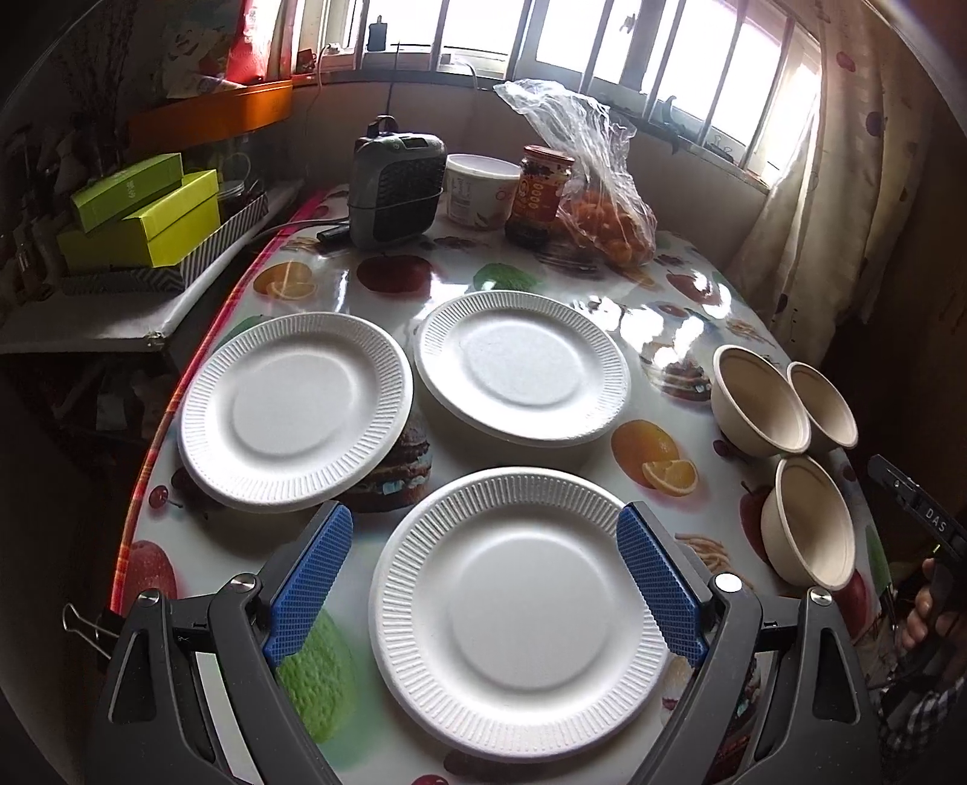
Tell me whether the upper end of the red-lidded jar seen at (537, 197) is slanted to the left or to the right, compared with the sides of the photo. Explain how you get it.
Ends: upper (552, 149); lower (522, 247)
Result: right
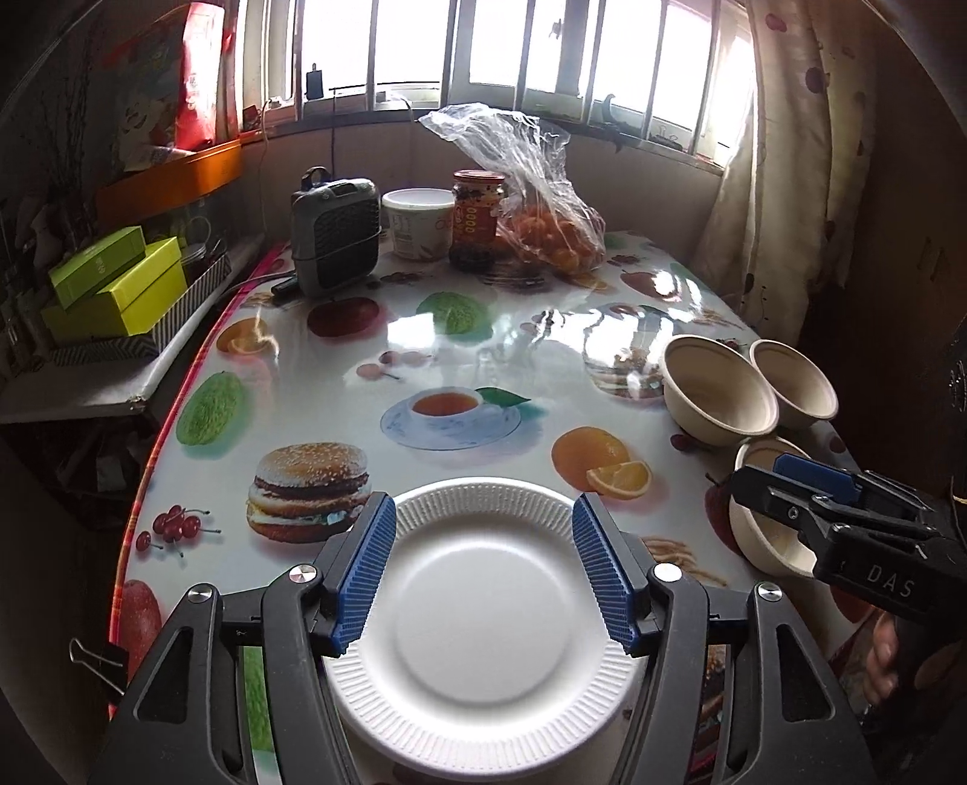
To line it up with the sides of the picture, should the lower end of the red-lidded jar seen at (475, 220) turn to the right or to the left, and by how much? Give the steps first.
Ends: lower (469, 272); upper (480, 169)
Result: turn it right by 6 degrees
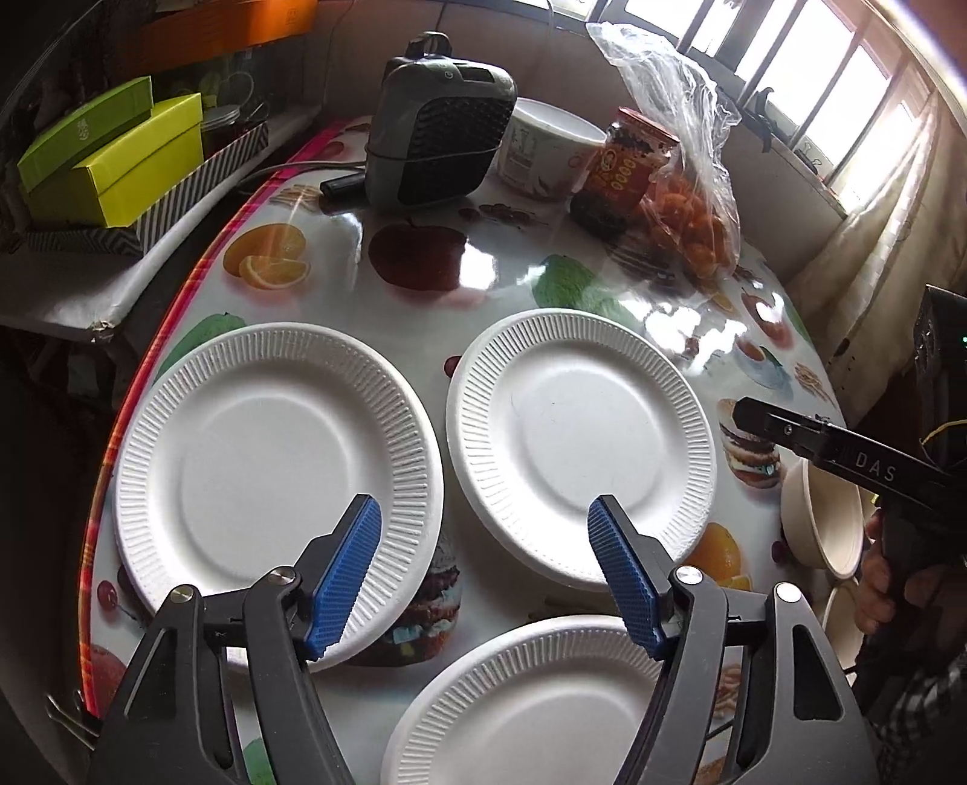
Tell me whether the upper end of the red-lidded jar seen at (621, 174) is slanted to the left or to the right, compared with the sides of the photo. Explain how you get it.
Ends: upper (651, 119); lower (590, 231)
Result: right
